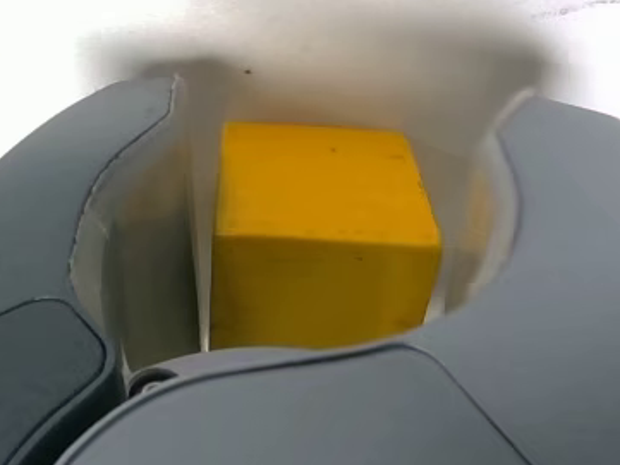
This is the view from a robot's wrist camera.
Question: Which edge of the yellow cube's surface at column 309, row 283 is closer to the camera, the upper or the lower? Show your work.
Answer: Normal (right, down, forward): (0.10, 0.50, -0.86)
Result: The upper edge.

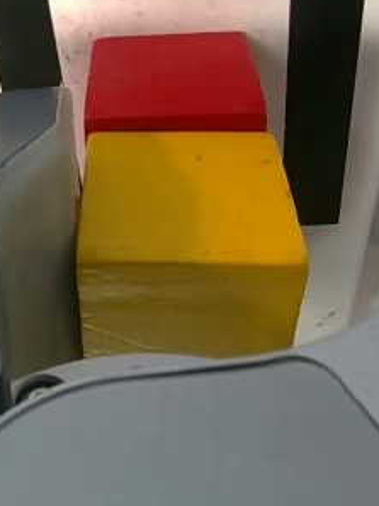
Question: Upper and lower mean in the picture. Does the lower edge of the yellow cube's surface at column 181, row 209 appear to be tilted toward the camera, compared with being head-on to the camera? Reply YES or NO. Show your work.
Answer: Normal (right, down, forward): (0.07, -0.67, -0.74)
Result: YES

